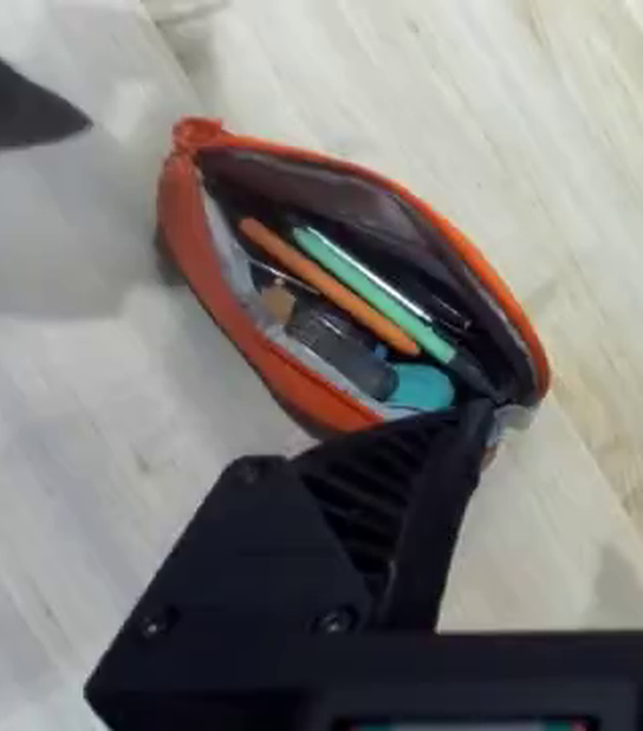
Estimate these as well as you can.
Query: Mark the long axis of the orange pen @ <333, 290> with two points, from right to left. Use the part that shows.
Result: <417, 354> and <242, 220>
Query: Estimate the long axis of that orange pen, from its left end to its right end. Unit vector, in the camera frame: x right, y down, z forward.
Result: (0.77, 0.62, -0.14)
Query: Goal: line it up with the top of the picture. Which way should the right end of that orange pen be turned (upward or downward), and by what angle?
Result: Turn it up by 37 degrees
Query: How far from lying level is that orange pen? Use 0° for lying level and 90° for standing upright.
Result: 0 degrees
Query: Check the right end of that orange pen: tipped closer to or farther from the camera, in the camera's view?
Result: Closer
